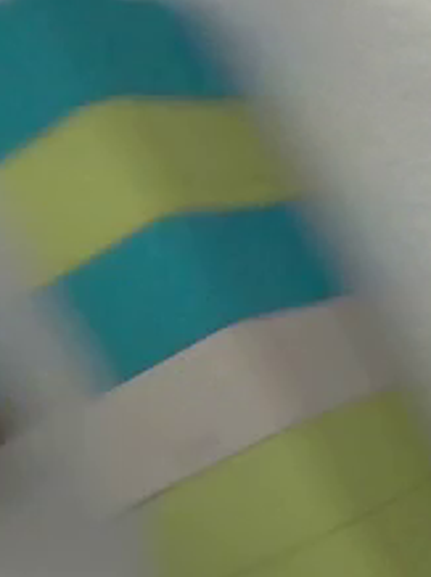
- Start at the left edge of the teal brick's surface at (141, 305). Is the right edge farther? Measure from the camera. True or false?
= False
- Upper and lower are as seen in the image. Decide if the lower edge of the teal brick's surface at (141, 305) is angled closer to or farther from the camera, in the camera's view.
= Farther from the camera
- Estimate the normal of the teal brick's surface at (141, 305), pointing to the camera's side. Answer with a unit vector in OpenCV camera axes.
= x=-0.60, y=0.17, z=-0.78
